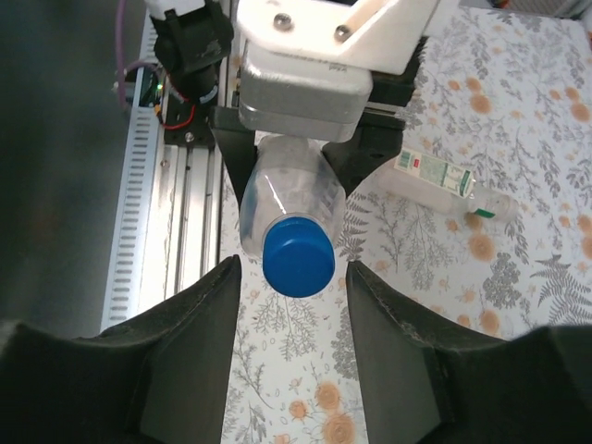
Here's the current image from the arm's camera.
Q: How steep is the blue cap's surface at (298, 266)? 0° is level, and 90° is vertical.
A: 37 degrees
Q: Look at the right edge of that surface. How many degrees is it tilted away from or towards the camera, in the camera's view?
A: away from the camera by 6 degrees
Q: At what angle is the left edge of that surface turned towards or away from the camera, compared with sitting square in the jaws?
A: towards the camera by 5 degrees
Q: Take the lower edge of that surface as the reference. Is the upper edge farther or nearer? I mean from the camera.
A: nearer
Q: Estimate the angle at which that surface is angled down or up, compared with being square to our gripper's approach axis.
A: up by 32 degrees
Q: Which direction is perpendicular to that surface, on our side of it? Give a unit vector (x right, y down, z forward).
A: x=0.08, y=0.31, z=-0.95
